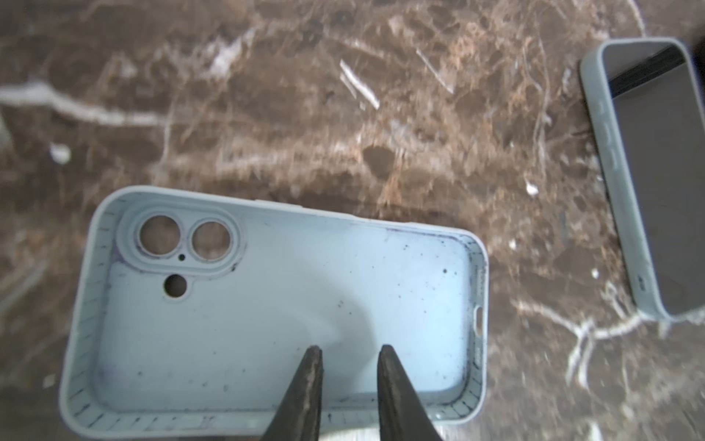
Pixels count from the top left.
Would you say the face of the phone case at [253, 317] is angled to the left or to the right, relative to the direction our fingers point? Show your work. Normal (right, down, forward): (0.22, -0.09, -0.97)
Fingers: (-0.02, -0.45, 0.89)
Result: to the right
